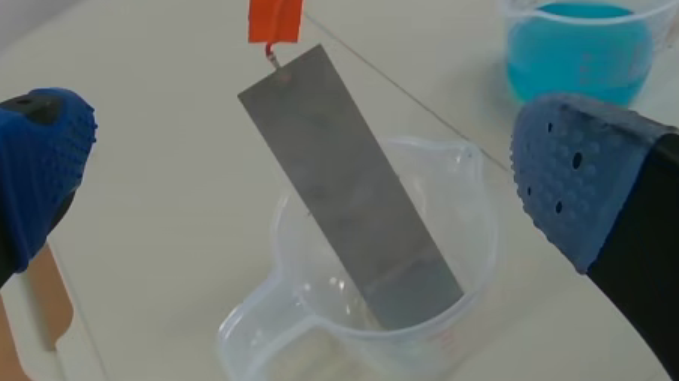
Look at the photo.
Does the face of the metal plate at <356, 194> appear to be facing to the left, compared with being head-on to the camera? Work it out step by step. Normal (right, down, forward): (0.25, 0.27, -0.93)
Result: No
